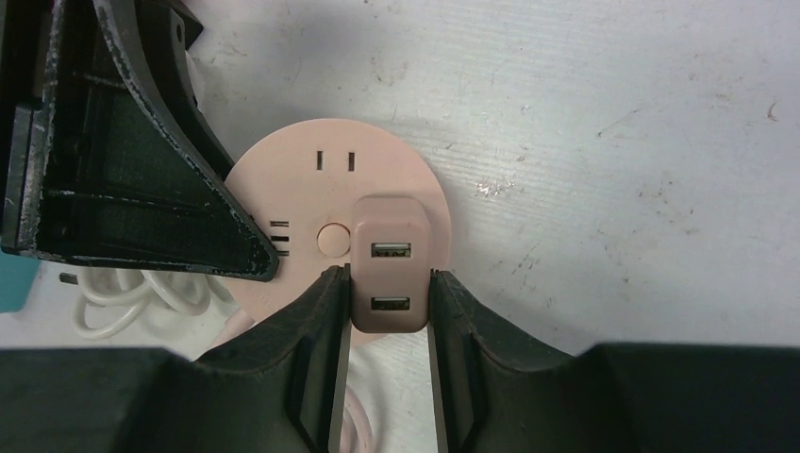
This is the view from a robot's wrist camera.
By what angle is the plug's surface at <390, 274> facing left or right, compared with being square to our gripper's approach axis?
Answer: 0°.
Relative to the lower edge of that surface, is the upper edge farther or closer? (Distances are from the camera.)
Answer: Closer.
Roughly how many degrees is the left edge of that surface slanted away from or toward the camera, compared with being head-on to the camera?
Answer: 0°.
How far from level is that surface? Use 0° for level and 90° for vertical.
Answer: 22°.
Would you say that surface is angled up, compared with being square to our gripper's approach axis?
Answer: Yes.
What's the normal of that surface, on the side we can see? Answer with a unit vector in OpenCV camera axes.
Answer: [0.02, 0.14, -0.99]
